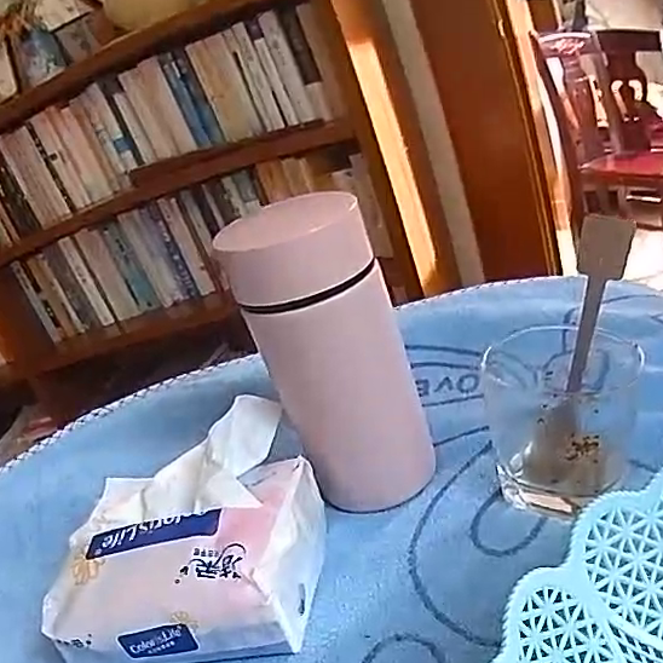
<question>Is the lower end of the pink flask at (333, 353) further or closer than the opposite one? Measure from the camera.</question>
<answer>further</answer>
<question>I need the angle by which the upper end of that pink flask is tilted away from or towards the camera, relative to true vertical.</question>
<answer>3 degrees towards</answer>
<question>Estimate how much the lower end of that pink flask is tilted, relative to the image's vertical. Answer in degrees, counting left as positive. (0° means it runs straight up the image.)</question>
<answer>-20</answer>
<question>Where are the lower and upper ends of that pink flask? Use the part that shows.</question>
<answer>(387, 508) and (277, 202)</answer>
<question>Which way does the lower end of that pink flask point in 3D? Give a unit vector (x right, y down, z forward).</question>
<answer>x=0.28, y=0.84, z=0.47</answer>
